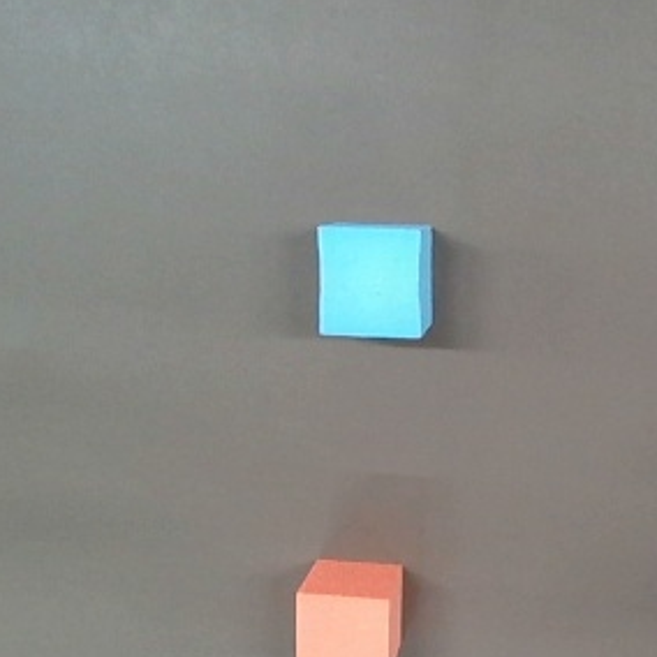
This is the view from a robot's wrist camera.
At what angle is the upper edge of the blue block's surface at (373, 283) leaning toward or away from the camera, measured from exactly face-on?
Toward by 4 degrees.
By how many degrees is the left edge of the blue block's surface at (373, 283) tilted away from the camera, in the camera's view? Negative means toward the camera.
8
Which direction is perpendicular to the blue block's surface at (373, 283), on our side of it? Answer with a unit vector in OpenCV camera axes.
(-0.19, 0.11, -0.98)
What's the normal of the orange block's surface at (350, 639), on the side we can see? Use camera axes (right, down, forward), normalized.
(-0.20, 0.10, -0.98)
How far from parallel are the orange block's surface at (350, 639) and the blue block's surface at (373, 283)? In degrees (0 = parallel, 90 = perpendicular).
1 degree.
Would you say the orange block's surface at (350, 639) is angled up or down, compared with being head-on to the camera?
Down.
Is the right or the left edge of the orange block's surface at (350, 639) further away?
Left.
